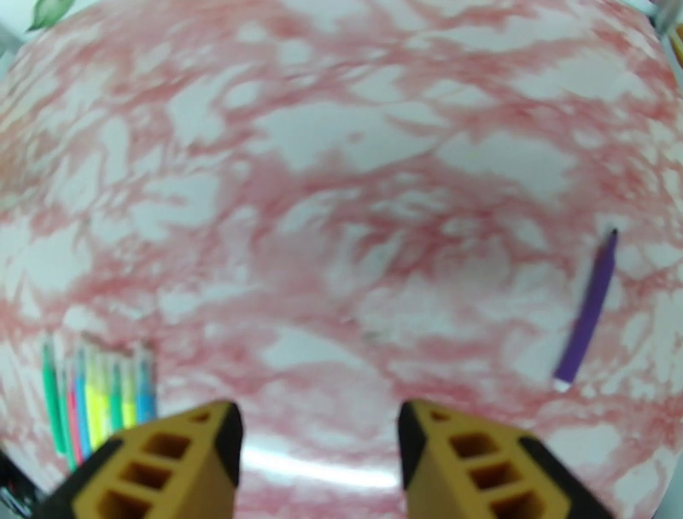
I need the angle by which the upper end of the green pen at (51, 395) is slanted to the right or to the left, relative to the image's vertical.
left by 7°

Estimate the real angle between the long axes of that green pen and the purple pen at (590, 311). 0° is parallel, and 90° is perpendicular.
36°

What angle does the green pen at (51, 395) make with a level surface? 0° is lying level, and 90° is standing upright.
5°

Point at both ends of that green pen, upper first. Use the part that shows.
(47, 336) and (61, 453)

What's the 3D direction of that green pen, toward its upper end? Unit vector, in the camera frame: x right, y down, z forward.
x=-0.12, y=-0.96, z=0.24

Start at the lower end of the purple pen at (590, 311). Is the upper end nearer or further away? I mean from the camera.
further away

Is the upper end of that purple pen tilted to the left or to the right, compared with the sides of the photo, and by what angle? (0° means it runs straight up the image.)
right by 19°

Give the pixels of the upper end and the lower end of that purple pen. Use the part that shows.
(612, 228) and (558, 390)

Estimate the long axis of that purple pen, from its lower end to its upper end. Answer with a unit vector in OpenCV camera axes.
x=0.48, y=-0.87, z=0.12

